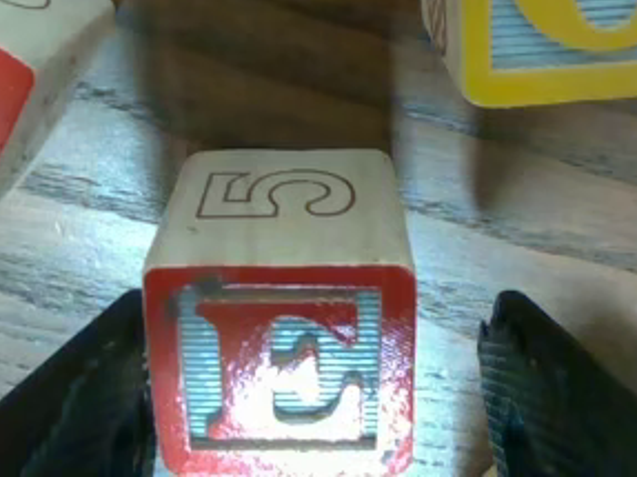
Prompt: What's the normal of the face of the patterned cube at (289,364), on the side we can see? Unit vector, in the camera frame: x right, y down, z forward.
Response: (-0.01, 0.50, -0.87)

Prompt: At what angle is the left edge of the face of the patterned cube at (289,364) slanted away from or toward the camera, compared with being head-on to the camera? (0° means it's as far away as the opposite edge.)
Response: 3 deg away

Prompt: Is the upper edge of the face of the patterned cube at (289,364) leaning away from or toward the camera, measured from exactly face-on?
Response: toward

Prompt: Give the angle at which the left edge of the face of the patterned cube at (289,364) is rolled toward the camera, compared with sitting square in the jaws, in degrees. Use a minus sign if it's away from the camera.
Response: 0

